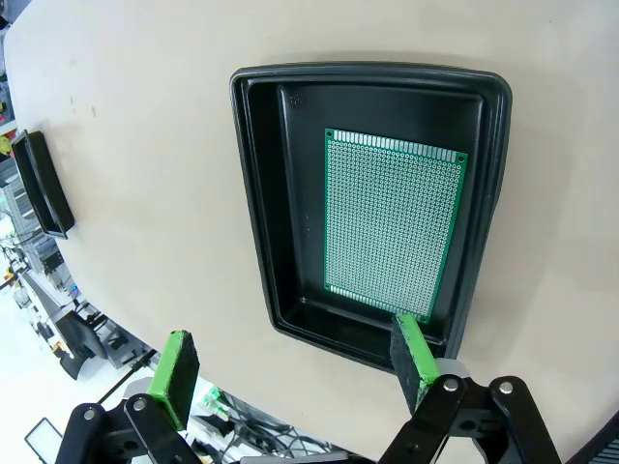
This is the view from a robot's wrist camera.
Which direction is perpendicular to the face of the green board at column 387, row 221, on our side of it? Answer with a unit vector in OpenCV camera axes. [-0.50, 0.47, -0.73]
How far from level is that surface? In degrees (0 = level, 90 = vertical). 1°
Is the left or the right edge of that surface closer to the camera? right
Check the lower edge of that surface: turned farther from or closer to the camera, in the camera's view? farther
